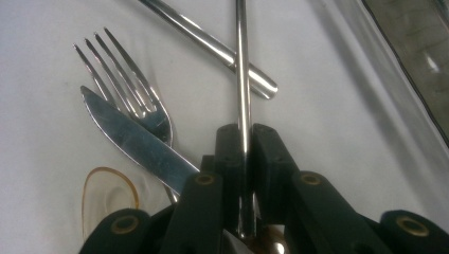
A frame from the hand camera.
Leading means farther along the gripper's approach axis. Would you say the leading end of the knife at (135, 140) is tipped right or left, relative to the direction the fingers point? left
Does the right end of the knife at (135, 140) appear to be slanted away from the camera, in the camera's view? no
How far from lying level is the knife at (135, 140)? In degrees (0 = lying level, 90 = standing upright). 2°
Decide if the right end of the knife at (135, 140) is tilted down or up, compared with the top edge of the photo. down
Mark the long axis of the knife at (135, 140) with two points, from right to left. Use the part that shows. (188, 183) and (76, 91)
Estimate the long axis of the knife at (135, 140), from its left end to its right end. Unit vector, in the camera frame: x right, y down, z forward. [0.80, 0.58, -0.16]
